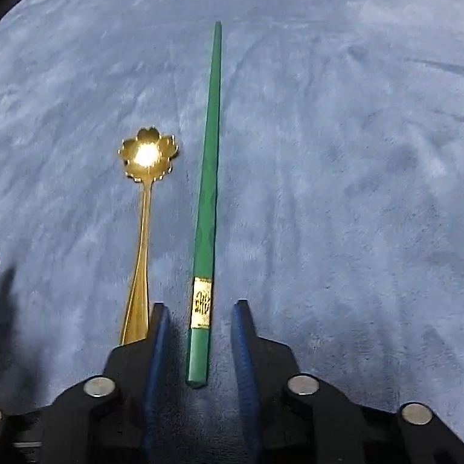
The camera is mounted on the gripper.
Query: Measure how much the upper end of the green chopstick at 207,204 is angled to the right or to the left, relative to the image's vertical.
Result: To the right by 3 deg.
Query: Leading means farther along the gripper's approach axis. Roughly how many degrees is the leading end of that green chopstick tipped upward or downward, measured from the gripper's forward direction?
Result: Upward by 42 deg.
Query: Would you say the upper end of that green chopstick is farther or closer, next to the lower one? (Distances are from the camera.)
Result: Farther.
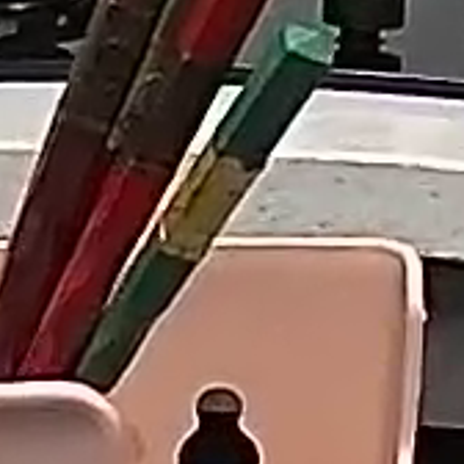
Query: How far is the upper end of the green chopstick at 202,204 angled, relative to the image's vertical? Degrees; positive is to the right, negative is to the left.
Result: 33
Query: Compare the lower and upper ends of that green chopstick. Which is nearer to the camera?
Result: The upper end.
